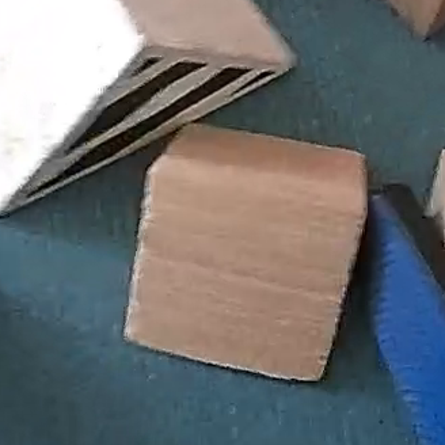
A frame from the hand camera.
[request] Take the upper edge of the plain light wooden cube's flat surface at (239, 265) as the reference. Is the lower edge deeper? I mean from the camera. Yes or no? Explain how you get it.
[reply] Normal (right, down, forward): (-0.14, 0.37, -0.92)
Result: Yes
